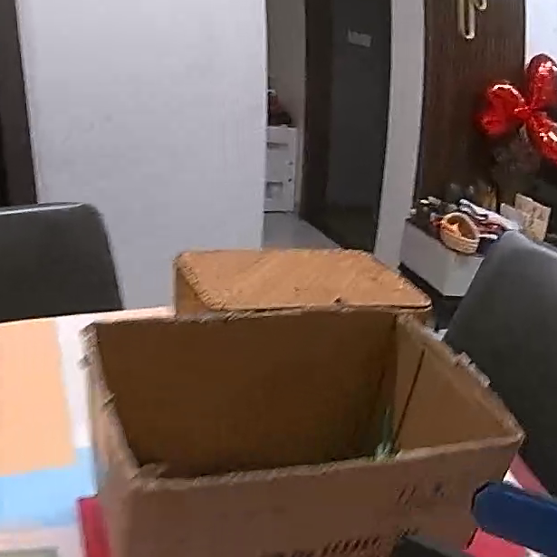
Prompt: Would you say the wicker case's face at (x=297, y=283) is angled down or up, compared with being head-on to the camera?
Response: Up

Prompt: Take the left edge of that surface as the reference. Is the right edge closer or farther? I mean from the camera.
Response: Farther

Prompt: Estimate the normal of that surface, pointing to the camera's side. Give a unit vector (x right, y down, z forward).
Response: [0.11, -0.92, -0.37]

